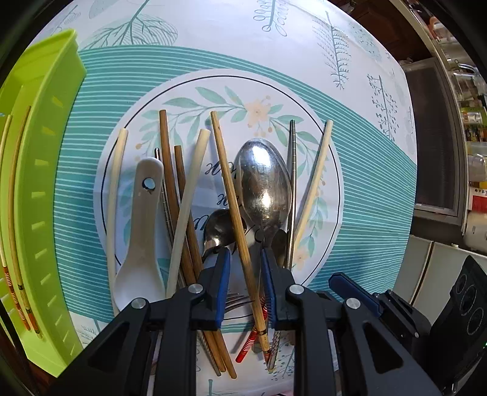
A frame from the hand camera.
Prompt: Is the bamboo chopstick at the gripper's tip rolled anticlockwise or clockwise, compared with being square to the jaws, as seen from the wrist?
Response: anticlockwise

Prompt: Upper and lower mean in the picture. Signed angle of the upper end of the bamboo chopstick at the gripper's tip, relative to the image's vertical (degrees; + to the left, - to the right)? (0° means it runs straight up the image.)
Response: 13

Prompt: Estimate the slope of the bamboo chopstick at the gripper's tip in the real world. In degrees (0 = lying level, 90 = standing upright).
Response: 6 deg

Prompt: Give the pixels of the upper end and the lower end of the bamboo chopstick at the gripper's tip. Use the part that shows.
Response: (x=213, y=110) and (x=269, y=359)

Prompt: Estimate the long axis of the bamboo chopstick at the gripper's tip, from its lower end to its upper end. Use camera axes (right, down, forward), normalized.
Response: (-0.21, -0.98, -0.05)

